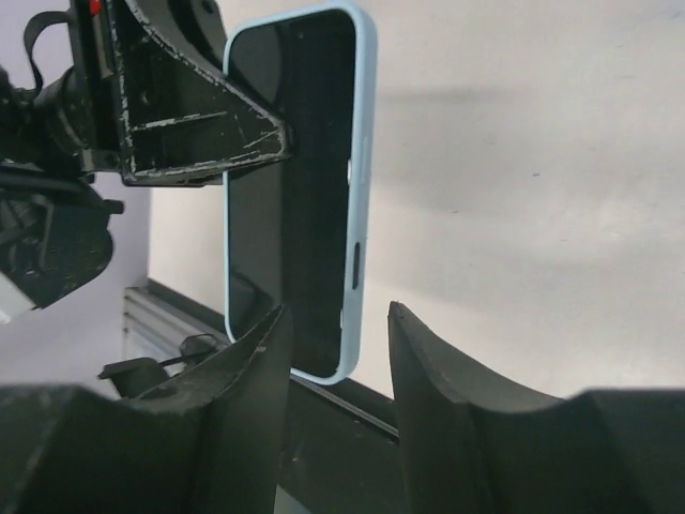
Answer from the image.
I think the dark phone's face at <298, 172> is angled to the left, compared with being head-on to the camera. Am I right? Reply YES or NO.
YES

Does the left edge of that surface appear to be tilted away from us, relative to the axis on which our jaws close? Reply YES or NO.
YES

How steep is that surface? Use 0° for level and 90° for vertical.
6 deg

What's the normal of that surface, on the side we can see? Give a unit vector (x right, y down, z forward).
(-0.56, 0.11, -0.82)

